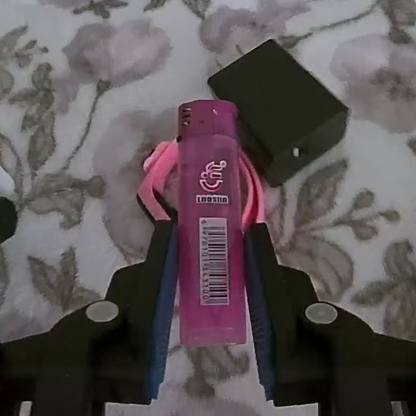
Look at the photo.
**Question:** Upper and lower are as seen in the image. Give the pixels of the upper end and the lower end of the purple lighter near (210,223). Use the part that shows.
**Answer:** (207,99) and (213,345)

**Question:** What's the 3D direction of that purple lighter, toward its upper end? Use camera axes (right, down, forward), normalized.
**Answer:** (-0.02, -0.99, 0.14)

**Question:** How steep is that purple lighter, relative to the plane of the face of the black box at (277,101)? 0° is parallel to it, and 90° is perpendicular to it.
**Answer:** 10°

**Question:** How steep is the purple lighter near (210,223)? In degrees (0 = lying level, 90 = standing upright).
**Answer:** 5°

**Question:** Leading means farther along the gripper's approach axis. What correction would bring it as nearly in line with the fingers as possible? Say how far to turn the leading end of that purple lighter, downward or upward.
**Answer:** turn it 55° downward

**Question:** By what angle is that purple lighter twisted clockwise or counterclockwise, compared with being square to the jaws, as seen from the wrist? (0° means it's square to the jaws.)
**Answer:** 2° counterclockwise

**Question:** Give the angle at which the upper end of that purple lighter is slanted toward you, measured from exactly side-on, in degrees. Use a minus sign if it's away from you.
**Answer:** -7

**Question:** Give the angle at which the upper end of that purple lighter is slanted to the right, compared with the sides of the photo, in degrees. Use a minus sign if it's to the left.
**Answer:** -1

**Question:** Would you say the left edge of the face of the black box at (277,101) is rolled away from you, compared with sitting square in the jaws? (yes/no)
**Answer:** yes

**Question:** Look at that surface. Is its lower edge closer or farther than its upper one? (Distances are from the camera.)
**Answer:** closer

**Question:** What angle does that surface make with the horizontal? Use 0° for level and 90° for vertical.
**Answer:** 5°

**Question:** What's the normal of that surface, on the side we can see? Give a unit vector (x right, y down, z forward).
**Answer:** (-0.22, -0.31, -0.93)

